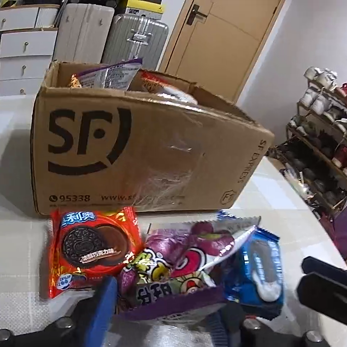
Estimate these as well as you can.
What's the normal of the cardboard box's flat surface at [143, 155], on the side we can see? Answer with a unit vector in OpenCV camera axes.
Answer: (0.37, 0.59, -0.72)
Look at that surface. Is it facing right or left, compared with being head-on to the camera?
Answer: Right.
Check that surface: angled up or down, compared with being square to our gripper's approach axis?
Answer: Down.
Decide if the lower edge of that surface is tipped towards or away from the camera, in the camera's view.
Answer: Away.
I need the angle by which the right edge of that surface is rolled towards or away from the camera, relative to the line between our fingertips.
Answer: 19 degrees away.
